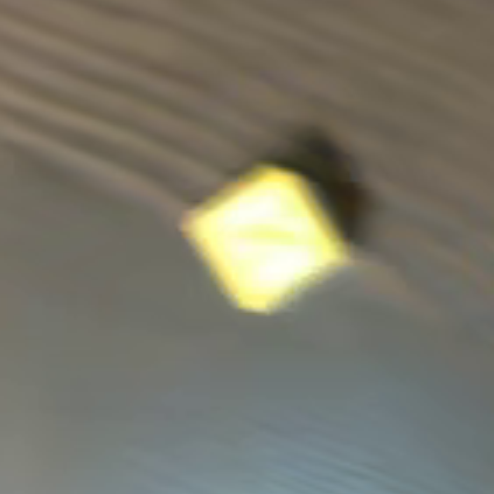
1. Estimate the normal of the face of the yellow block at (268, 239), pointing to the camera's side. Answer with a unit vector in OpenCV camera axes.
(-0.26, -0.03, -0.96)
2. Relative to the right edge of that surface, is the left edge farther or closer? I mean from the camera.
Farther.
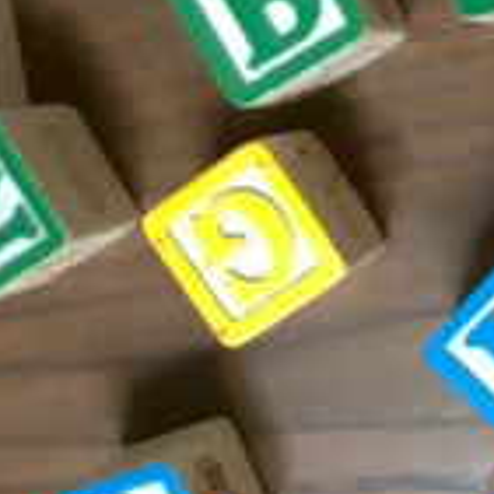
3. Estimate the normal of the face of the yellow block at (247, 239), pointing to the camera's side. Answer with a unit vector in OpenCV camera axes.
(-0.37, 0.17, -0.91)
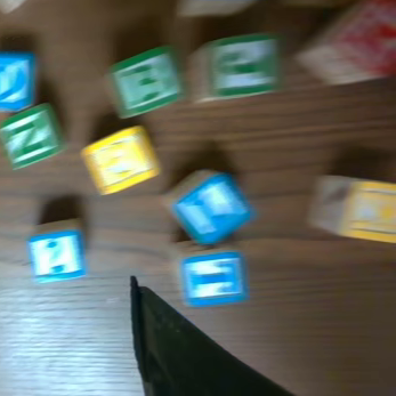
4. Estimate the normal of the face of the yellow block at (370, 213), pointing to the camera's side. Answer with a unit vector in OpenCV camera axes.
(0.26, 0.17, -0.95)
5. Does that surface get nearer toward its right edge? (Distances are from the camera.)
Nope.
